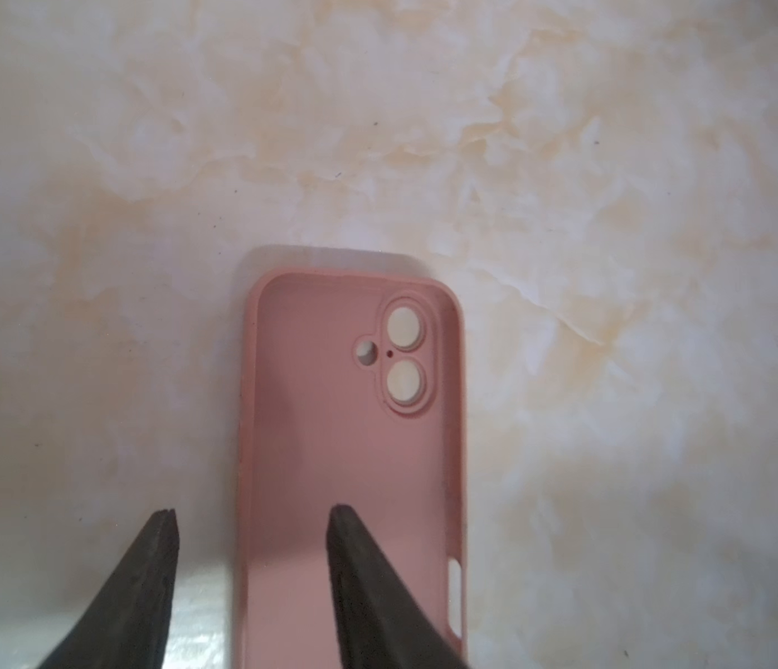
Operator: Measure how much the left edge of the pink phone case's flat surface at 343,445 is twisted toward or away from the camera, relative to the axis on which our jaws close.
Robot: Toward by 14 deg
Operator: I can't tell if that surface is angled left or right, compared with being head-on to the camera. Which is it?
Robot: Right
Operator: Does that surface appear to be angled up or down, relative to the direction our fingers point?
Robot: Up
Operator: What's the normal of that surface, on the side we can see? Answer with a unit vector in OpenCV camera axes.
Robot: [0.58, -0.04, -0.82]
